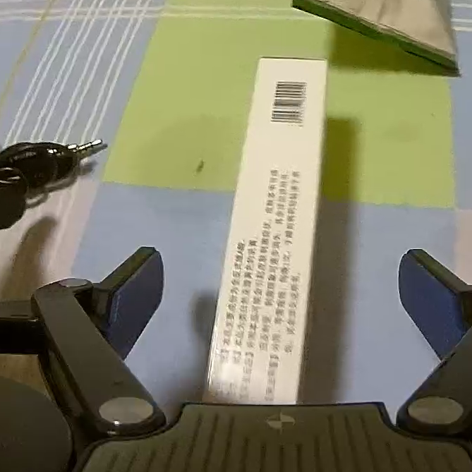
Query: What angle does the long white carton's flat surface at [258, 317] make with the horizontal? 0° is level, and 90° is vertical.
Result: 6 degrees.
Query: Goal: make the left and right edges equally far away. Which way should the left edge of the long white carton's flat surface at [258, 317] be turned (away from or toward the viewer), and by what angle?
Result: Turn it 9 degrees toward the viewer.
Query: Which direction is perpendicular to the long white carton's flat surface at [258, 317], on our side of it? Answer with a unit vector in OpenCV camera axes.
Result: x=-0.19, y=-0.24, z=-0.95
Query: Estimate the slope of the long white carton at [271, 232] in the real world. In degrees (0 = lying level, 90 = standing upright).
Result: 2 degrees.
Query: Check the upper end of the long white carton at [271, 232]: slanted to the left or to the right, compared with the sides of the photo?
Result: Right.
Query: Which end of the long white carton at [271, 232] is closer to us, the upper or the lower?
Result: Lower.
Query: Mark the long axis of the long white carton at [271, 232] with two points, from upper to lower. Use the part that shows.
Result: [297, 56] and [246, 407]
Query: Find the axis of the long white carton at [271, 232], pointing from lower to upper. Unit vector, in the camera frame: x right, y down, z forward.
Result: x=0.16, y=-0.95, z=0.28
